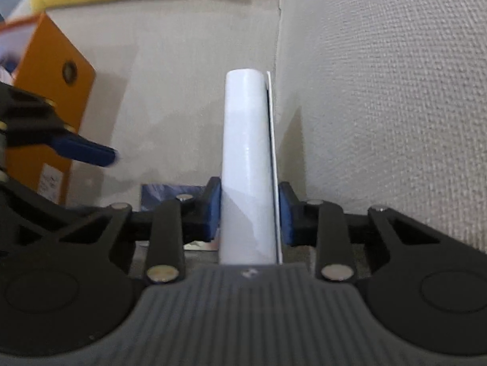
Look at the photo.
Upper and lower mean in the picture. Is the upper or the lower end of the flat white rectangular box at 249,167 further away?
upper

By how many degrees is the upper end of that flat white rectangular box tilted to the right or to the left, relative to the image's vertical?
0 degrees

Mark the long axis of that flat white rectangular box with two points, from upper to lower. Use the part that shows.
250,69 and 249,265

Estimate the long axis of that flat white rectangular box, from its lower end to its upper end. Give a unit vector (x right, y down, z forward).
x=0.02, y=-0.93, z=0.36

